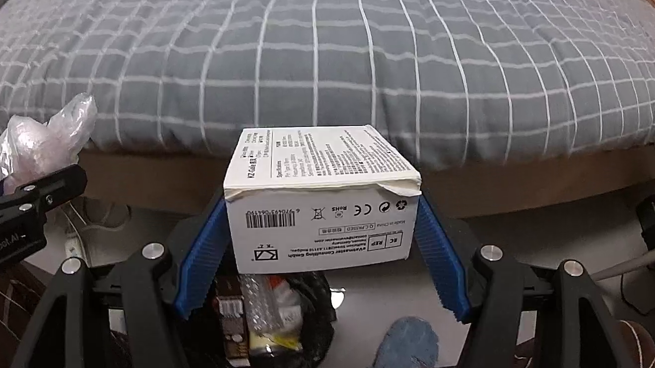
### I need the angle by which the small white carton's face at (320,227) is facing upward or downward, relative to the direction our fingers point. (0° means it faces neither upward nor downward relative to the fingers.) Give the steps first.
Normal (right, down, forward): [0.17, 0.44, -0.88]
Fingers: [-0.01, -0.47, 0.88]
Result: 2° up

